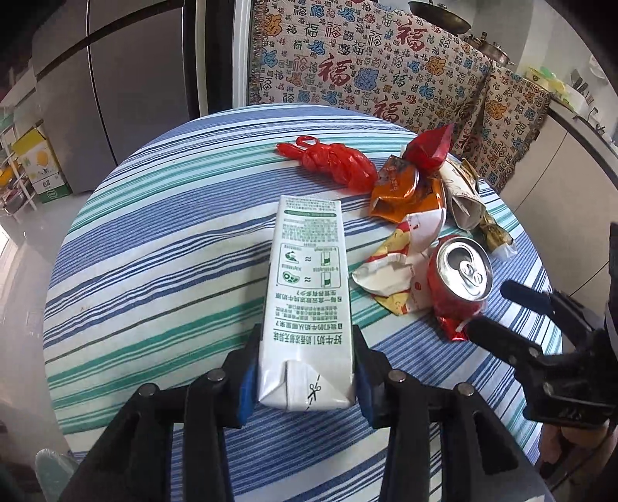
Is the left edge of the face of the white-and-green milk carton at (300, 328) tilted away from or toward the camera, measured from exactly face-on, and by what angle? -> Away by 5 deg.
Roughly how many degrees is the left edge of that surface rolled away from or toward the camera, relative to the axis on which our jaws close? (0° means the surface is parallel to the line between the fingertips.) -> Away by 4 deg.
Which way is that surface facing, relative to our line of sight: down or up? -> Up.
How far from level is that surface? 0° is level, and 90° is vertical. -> 11 deg.
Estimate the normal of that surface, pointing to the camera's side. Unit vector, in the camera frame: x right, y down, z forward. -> (-0.05, -0.57, -0.82)
